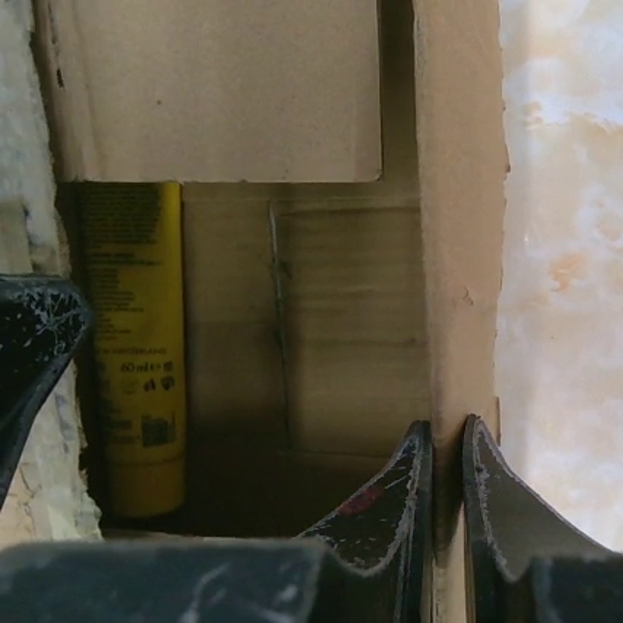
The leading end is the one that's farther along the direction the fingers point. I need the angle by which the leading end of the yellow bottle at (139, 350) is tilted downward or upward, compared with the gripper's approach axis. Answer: Upward by 49°.
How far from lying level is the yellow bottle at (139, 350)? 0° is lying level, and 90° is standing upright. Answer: 3°.
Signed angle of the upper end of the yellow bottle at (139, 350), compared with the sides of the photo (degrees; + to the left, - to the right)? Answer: 3
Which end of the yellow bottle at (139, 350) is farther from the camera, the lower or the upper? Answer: The lower end.
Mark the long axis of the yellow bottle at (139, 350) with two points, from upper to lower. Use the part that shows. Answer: (131, 180) and (148, 516)
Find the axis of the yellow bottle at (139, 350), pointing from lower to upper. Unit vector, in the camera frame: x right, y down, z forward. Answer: (0.01, -1.00, -0.10)
